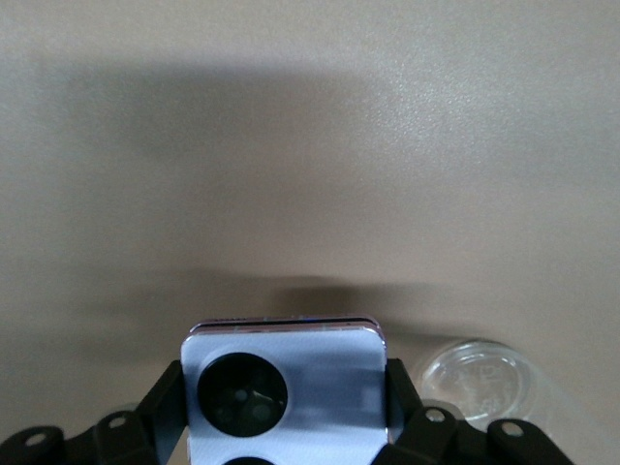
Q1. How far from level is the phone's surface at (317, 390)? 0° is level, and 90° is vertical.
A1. 14°.

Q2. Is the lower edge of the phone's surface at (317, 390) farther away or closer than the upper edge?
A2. Farther away.

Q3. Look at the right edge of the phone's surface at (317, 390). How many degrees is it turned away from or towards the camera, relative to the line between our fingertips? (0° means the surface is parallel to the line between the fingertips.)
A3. 0°.

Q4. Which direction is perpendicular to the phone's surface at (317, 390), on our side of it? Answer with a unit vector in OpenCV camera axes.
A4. x=0.01, y=0.08, z=-1.00

